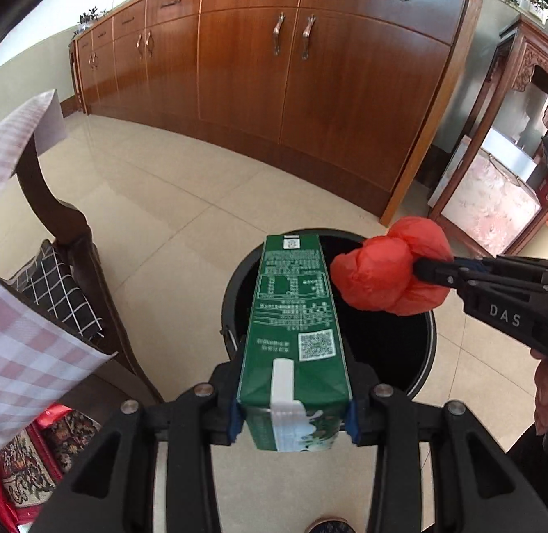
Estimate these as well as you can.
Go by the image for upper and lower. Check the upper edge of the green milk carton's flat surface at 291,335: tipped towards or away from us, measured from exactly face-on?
away
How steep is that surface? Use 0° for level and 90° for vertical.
23°
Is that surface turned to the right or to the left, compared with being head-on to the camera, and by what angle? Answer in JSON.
{"direction": "left", "degrees": 1}
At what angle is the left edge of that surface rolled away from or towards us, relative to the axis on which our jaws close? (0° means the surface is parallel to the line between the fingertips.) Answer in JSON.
{"direction": "away", "degrees": 1}
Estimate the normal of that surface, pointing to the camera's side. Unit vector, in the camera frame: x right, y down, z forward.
(-0.05, -0.84, -0.54)
